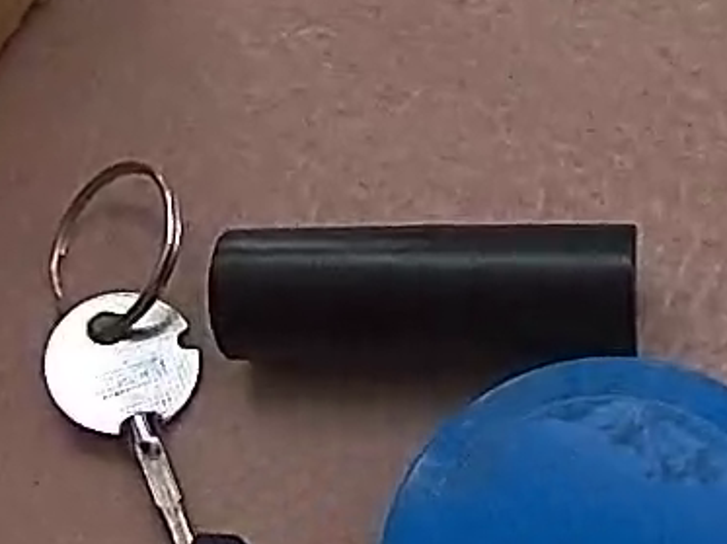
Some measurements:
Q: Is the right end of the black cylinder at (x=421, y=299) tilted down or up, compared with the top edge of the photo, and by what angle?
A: 1 degree down
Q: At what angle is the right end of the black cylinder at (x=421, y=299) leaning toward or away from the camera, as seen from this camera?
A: 12 degrees toward
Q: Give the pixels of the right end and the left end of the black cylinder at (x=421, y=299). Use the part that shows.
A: (x=638, y=301) and (x=205, y=297)
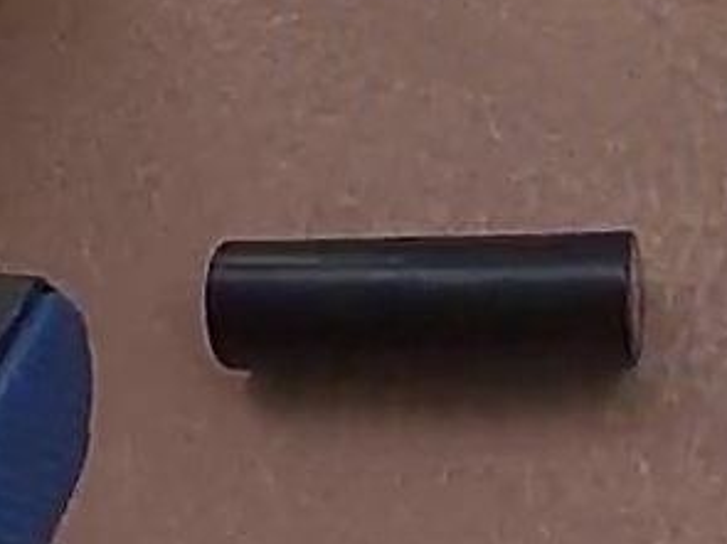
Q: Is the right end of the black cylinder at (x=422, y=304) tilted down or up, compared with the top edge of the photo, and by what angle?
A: 3 degrees up
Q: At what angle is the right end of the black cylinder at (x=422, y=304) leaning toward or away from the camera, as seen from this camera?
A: 14 degrees toward
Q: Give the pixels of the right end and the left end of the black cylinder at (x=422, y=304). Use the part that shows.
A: (x=639, y=290) and (x=205, y=311)
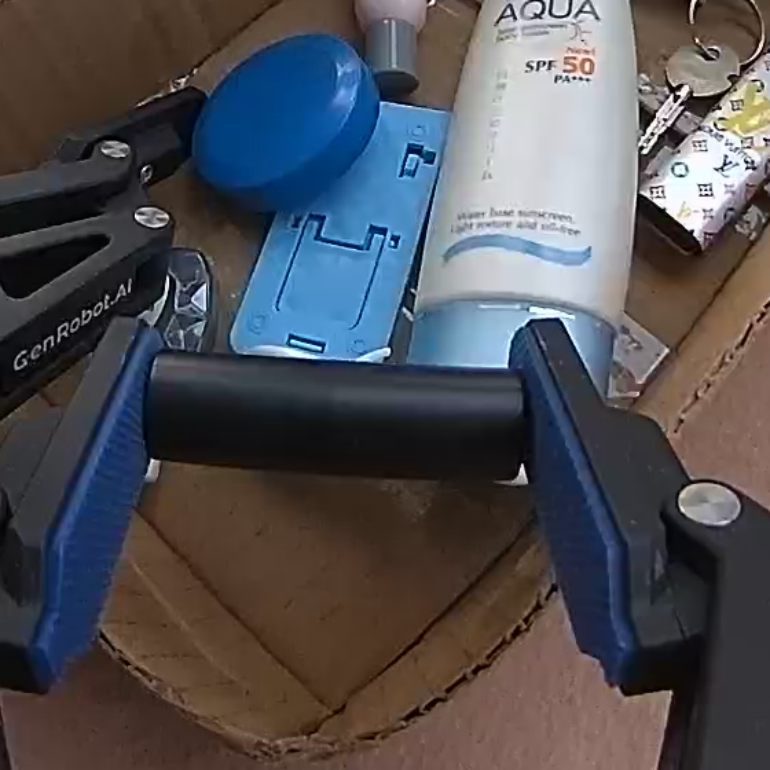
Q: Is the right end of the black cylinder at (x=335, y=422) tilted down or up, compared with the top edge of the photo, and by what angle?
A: 5 degrees down
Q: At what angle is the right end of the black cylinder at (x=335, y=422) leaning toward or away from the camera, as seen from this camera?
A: 2 degrees away
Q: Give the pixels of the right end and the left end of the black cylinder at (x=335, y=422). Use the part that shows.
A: (x=528, y=433) and (x=144, y=400)
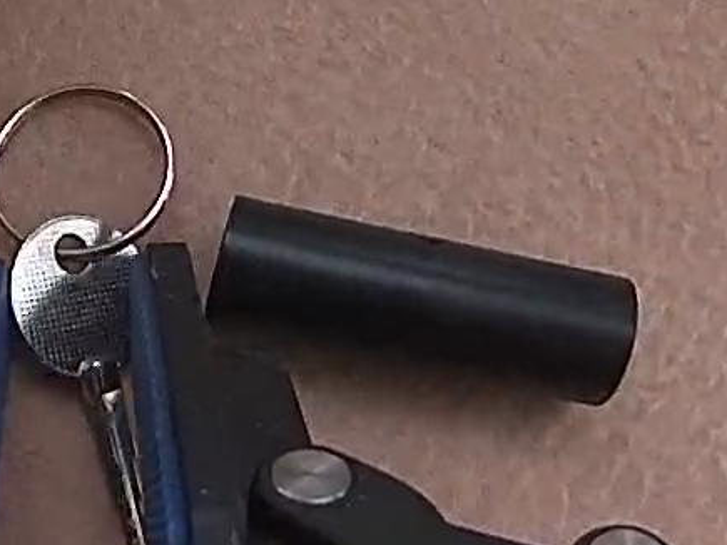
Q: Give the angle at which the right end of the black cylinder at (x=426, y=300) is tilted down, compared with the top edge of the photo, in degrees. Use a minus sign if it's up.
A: 15
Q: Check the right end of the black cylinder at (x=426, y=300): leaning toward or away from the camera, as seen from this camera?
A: away
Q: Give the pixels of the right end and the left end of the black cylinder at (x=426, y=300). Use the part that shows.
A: (x=632, y=350) and (x=221, y=243)
